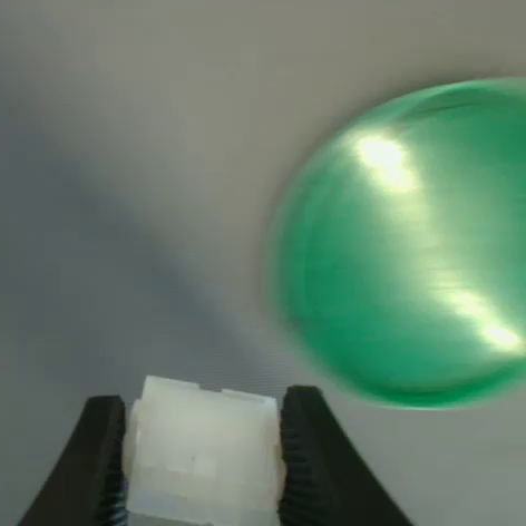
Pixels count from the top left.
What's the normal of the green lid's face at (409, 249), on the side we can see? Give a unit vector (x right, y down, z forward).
[0.13, 0.27, -0.95]
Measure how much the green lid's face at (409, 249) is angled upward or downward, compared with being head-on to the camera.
downward by 15 degrees
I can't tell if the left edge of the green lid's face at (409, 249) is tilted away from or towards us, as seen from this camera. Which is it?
towards us
